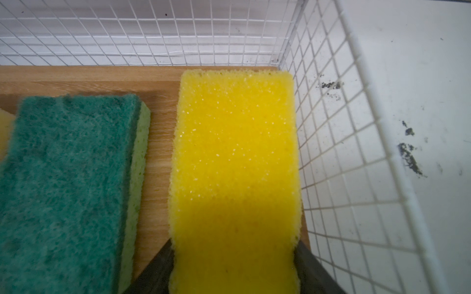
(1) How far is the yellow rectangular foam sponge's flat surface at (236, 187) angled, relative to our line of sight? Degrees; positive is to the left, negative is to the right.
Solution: -4
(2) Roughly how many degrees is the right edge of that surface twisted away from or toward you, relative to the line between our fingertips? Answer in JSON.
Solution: {"direction": "away", "degrees": 2}
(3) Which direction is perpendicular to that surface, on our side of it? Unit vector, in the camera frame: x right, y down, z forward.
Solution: [0.05, -0.15, -0.99]
